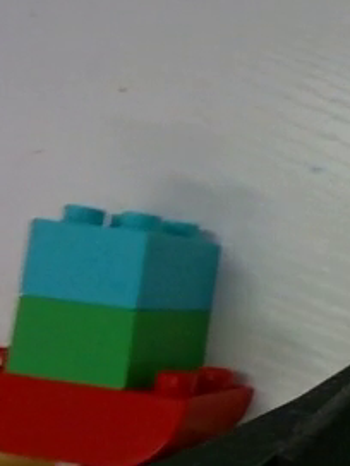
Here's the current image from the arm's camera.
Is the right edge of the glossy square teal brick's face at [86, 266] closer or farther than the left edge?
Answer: closer
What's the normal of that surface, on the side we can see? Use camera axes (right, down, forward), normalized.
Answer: (-0.53, -0.13, -0.84)
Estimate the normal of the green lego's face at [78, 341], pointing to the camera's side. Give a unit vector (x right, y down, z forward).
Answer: (-0.54, -0.14, -0.83)
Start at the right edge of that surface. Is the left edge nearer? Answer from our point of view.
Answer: no
